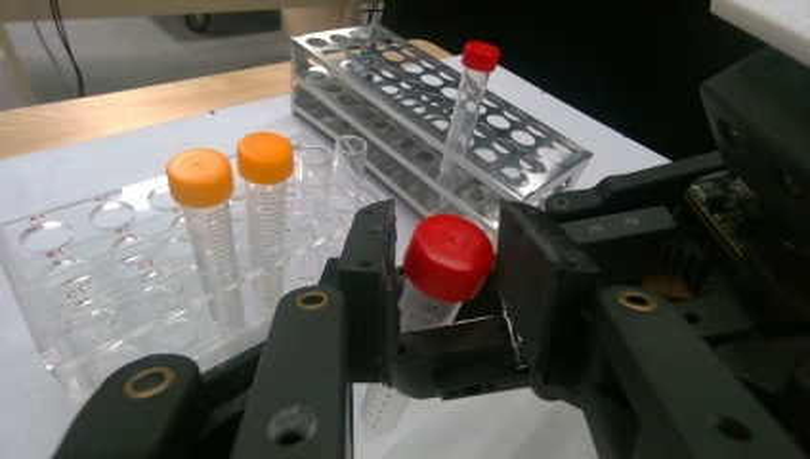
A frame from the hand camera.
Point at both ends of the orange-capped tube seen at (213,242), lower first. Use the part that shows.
(233,332) and (192,149)
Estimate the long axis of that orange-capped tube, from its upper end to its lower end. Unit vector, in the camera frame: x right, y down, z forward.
(-0.17, 0.70, 0.69)
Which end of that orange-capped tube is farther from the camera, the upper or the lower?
Lower.
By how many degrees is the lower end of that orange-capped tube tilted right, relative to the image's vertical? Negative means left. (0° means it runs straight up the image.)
12
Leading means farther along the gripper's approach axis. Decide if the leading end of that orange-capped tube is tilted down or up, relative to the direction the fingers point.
Down.
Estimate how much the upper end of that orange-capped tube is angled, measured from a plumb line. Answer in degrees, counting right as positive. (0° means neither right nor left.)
-1
